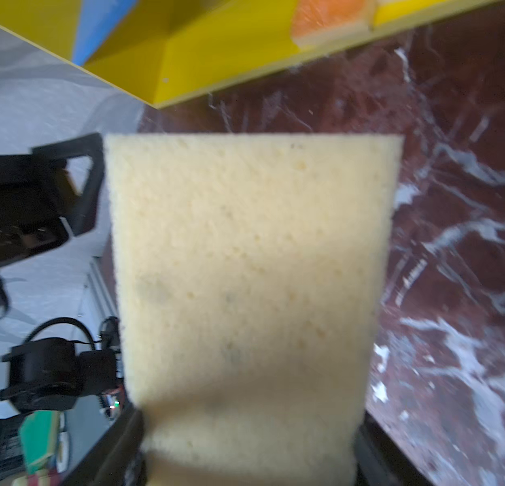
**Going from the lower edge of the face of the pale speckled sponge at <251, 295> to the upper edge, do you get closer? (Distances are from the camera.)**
Yes.

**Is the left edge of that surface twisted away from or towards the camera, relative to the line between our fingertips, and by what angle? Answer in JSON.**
{"direction": "away", "degrees": 6}

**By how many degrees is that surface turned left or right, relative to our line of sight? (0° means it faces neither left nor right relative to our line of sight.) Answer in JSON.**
{"direction": "left", "degrees": 3}

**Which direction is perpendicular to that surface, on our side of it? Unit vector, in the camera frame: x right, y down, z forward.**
(-0.05, 0.19, -0.98)

